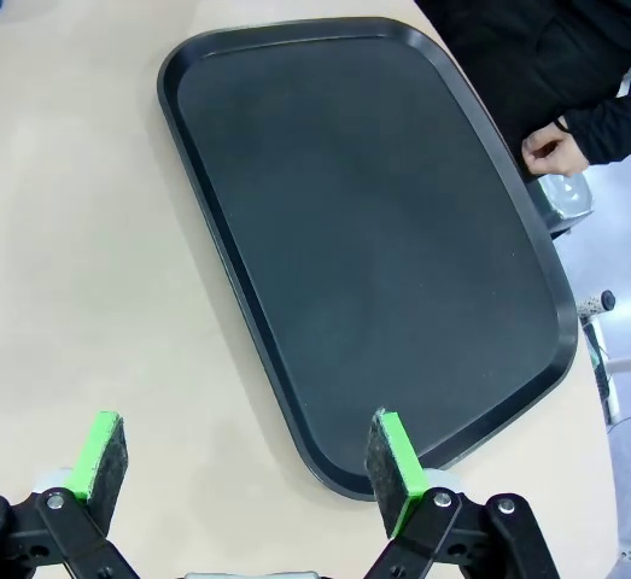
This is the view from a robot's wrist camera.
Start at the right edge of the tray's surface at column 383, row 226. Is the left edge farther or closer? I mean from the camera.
closer
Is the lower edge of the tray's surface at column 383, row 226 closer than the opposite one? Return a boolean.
true
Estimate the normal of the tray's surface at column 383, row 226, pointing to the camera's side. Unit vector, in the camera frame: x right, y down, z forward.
(0.31, -0.23, -0.92)
